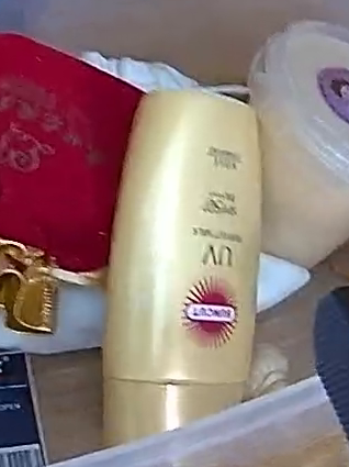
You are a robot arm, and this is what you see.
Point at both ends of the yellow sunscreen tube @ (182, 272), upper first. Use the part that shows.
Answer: (201, 89) and (159, 454)
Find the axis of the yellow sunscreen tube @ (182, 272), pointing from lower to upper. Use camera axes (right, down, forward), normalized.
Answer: (0.11, -0.99, 0.10)
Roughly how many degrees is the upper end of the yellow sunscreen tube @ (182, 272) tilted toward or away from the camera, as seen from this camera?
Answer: 3 degrees away
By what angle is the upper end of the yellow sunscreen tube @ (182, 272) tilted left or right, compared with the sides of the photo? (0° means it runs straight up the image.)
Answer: 7 degrees right
